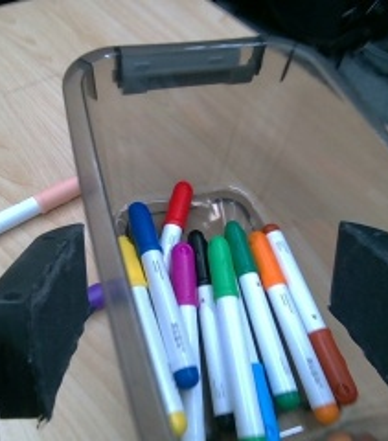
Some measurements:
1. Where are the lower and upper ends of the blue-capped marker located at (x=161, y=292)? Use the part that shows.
(x=189, y=388) and (x=135, y=202)
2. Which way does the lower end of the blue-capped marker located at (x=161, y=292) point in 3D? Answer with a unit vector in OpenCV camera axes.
x=0.30, y=0.77, z=-0.56
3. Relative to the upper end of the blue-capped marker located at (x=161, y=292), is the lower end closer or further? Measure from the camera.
Closer
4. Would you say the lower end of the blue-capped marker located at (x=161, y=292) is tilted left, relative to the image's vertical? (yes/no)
No
